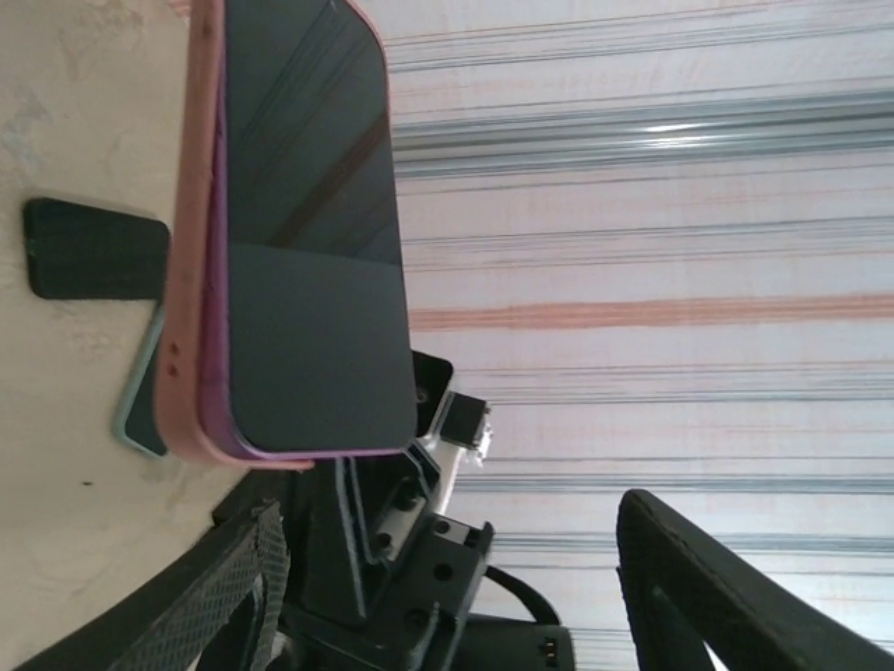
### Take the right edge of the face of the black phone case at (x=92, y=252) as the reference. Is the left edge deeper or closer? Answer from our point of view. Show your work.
Normal (right, down, forward): x=0.99, y=-0.03, z=-0.16
Result: Closer

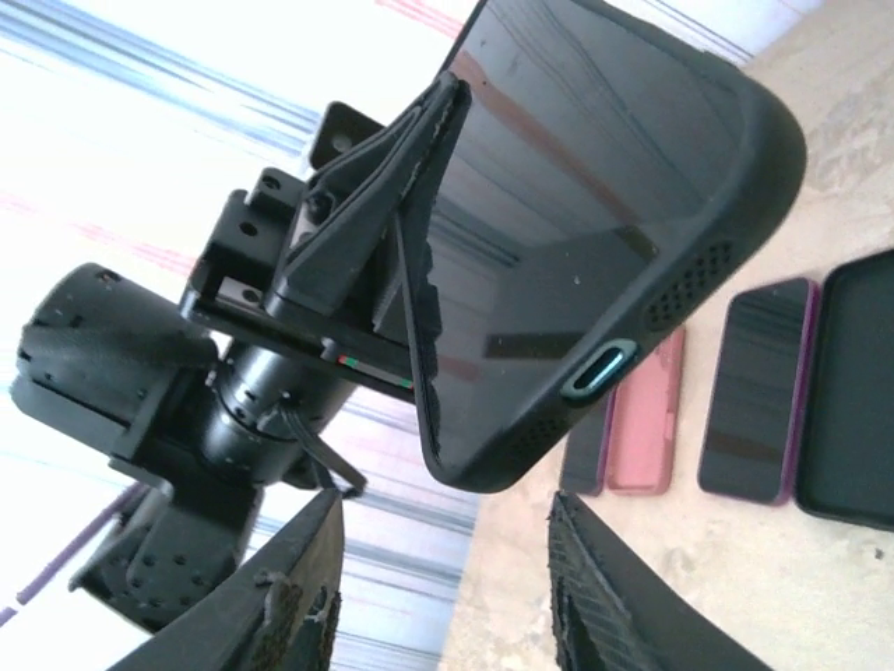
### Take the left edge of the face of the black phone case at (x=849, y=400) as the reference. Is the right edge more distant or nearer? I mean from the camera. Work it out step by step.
Normal (right, down, forward): x=-0.91, y=-0.33, z=-0.23
Result: Nearer

